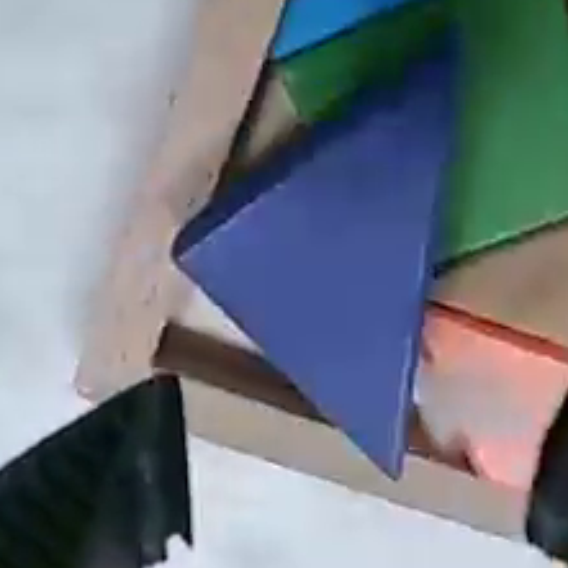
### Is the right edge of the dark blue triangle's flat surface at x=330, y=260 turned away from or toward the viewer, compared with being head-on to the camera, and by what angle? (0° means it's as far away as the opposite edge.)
2 degrees away

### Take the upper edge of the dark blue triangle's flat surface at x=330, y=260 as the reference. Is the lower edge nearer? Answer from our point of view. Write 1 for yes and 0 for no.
0

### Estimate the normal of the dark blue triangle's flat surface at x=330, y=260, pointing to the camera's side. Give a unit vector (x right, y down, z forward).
x=0.00, y=0.46, z=-0.89

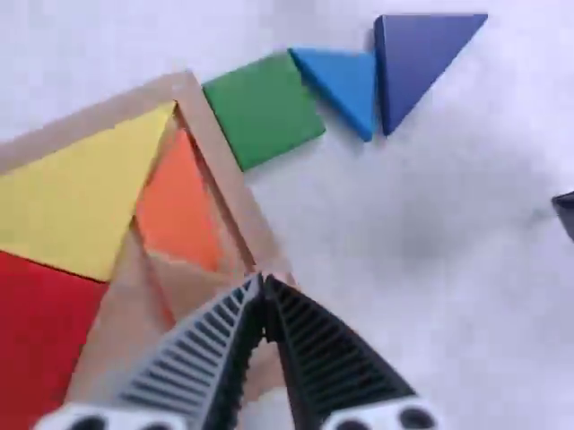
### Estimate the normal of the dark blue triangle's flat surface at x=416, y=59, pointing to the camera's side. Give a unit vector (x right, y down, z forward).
x=0.07, y=0.03, z=-1.00

